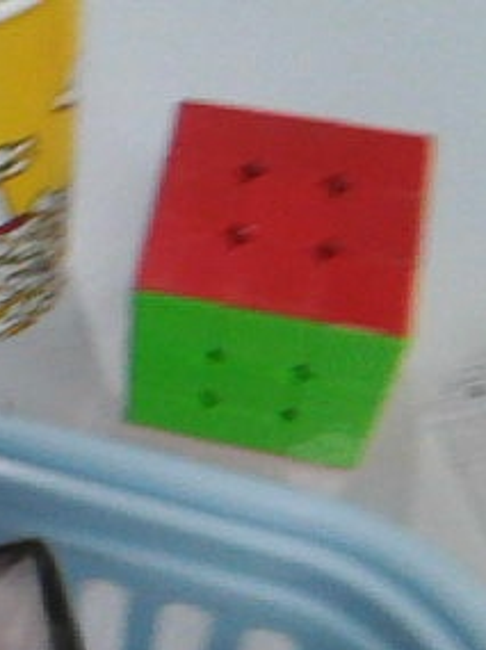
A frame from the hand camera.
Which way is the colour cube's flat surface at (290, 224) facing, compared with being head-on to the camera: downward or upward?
upward

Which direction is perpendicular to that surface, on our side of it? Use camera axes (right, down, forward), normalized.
(0.15, -0.59, -0.80)

